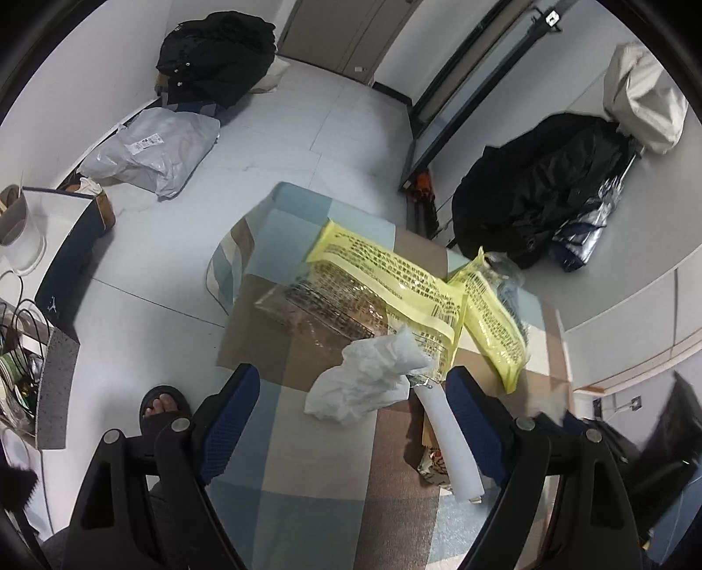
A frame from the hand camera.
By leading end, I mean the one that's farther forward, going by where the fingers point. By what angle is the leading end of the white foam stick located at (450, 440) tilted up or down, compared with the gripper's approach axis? up by 42°
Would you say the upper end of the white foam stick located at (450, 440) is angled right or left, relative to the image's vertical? left
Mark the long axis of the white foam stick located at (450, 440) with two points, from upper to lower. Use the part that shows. (425, 381) and (473, 499)
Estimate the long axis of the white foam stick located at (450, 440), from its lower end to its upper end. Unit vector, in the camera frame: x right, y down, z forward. (-0.31, -0.77, 0.55)
